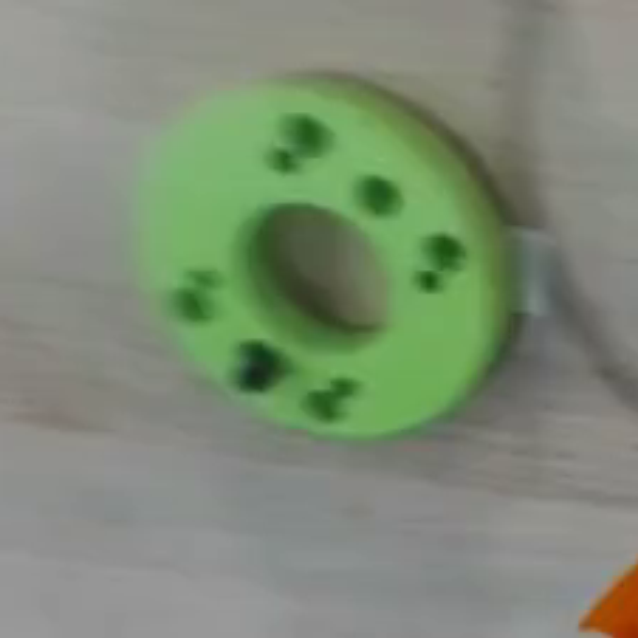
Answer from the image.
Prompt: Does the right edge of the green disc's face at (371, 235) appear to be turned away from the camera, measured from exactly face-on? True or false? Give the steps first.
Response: Normal (right, down, forward): x=-0.42, y=0.35, z=-0.84
Result: False

